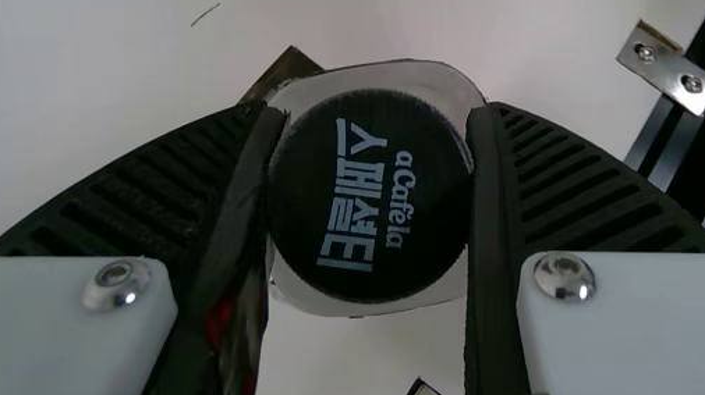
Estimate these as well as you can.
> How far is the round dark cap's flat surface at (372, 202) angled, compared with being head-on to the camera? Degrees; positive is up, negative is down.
0
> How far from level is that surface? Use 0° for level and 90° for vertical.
4 deg
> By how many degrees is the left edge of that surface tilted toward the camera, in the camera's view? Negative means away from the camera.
-1
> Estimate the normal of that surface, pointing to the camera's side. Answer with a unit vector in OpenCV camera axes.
x=-0.06, y=0.00, z=-1.00
